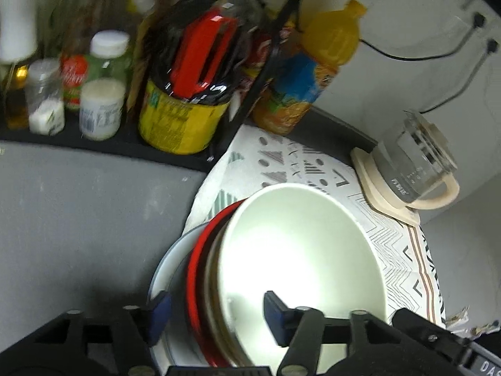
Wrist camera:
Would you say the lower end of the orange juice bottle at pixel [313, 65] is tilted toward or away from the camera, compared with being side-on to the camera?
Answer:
Away.
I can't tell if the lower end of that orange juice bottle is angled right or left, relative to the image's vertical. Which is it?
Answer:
Left.
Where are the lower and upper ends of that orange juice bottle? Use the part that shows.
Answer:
[263, 129] and [363, 5]
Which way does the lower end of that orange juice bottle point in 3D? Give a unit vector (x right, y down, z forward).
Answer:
[-0.52, 0.59, 0.62]
